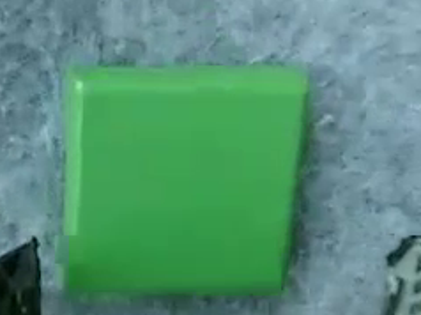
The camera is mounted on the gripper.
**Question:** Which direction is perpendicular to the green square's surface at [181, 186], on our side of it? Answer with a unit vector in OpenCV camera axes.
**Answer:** (0.12, 0.32, -0.94)

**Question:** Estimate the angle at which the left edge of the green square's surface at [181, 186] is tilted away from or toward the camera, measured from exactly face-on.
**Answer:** 5° toward

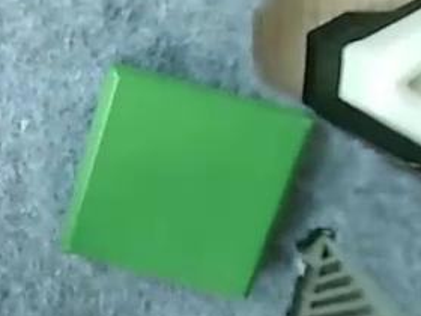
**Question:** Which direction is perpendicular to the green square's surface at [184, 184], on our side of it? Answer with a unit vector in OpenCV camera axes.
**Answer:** (0.14, 0.31, -0.94)

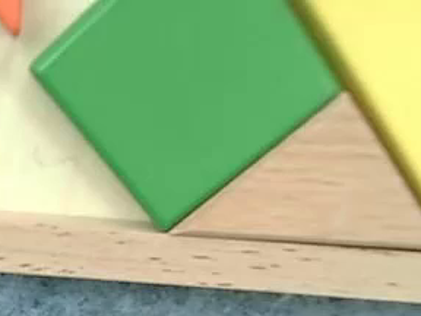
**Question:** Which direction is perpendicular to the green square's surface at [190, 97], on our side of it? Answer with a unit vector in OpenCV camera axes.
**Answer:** (0.27, 0.17, -0.95)

